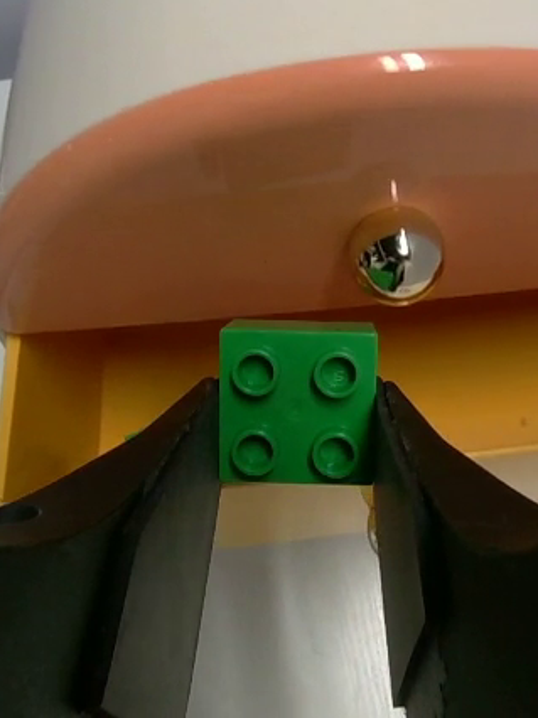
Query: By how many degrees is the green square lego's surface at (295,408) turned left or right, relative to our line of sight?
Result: left by 3°
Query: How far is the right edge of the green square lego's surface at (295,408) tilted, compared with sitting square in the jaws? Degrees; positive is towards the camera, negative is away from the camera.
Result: 0
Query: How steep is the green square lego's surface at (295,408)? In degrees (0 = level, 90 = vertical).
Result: 26°
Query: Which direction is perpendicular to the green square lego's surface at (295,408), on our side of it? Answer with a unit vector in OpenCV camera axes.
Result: [-0.09, 0.04, -0.99]
